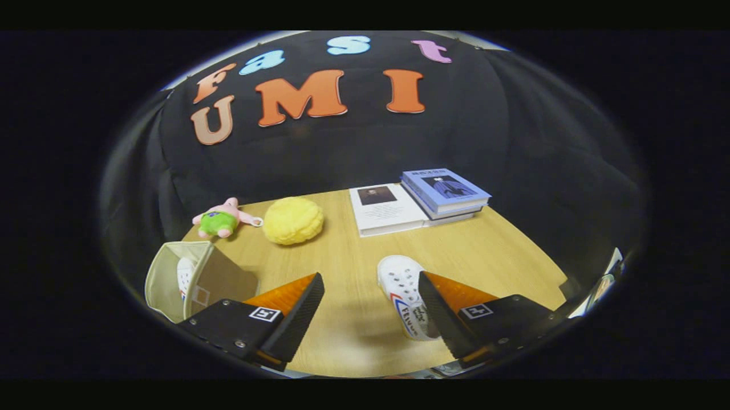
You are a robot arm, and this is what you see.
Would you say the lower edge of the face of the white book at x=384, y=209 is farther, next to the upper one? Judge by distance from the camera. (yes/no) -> no
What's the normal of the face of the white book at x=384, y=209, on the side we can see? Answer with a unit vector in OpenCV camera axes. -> (-0.05, -0.87, -0.50)
